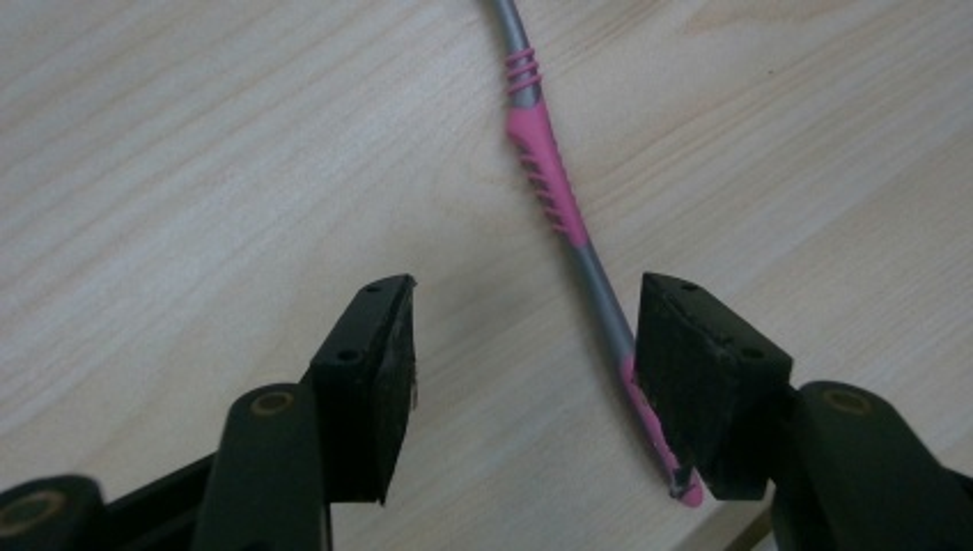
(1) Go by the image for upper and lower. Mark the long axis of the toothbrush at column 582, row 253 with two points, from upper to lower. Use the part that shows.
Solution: column 484, row 5 and column 682, row 510
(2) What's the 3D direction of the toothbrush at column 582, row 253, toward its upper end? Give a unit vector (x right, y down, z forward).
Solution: (-0.39, -0.91, -0.14)
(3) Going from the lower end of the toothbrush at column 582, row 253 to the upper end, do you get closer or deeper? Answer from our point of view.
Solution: Closer
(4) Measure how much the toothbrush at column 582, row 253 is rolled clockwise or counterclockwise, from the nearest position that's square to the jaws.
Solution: 23° counterclockwise
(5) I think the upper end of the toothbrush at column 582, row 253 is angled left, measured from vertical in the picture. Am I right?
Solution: Yes
